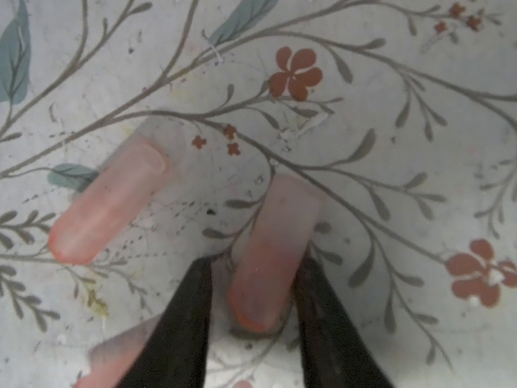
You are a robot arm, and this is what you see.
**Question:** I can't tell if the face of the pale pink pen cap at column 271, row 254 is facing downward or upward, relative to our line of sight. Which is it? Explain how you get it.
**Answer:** Normal (right, down, forward): (-0.08, 0.29, -0.95)
Result: down

